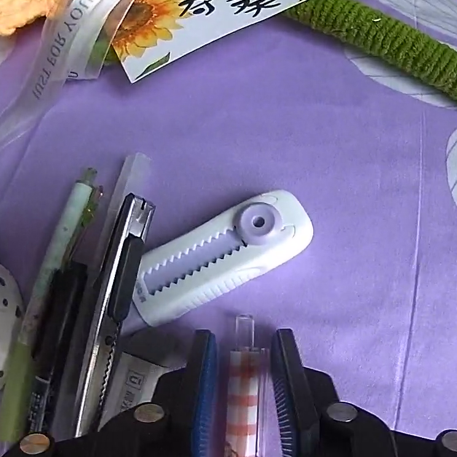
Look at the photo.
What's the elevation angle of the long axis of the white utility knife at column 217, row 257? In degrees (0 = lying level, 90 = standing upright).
5 degrees.
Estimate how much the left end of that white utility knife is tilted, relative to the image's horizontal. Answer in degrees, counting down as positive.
29
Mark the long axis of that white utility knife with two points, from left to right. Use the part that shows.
column 129, row 305 and column 304, row 208
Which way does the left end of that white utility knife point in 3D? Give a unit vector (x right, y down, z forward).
x=-0.87, y=0.48, z=0.04
